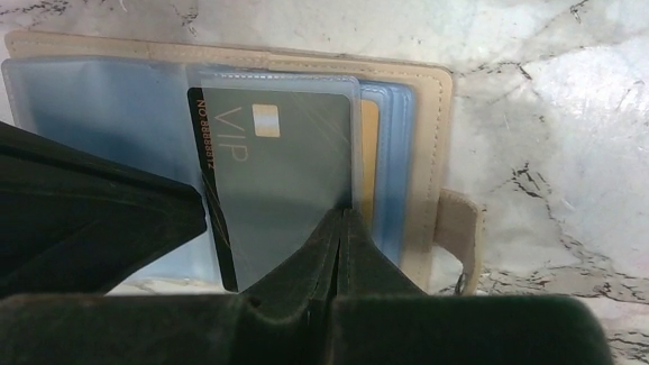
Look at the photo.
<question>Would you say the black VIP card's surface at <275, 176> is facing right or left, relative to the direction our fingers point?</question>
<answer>Left</answer>
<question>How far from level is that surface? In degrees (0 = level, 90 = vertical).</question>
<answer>3 degrees</answer>
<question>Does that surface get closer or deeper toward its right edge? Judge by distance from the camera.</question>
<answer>Closer</answer>
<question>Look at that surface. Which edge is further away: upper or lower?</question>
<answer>The lower edge</answer>
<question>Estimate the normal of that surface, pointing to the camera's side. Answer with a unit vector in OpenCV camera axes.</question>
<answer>[-0.26, 0.46, -0.85]</answer>
